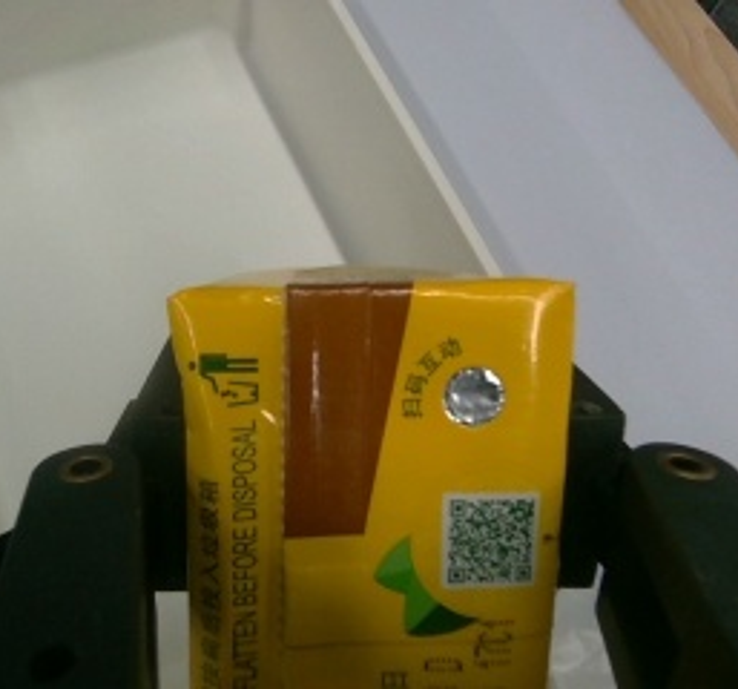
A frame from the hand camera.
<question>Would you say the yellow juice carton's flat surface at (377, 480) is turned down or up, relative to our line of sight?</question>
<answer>Down.</answer>
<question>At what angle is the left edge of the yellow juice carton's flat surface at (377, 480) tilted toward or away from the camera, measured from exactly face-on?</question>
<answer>Toward by 6 deg.</answer>
